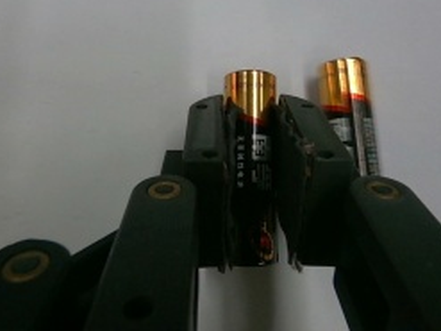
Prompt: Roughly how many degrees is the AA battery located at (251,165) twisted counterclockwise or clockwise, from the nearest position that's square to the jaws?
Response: counterclockwise by 2 degrees

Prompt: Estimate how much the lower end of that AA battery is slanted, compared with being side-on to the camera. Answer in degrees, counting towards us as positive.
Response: 0

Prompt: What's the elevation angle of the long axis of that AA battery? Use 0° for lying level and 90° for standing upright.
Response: 7 degrees

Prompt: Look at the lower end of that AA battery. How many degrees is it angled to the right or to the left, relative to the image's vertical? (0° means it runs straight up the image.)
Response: to the right by 2 degrees

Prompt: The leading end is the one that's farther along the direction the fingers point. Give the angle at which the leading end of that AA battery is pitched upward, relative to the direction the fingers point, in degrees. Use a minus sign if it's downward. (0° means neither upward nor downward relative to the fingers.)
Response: 65

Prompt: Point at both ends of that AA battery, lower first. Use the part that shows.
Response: (255,265) and (247,70)

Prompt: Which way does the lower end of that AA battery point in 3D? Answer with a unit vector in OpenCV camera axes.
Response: [0.03, 1.00, 0.00]

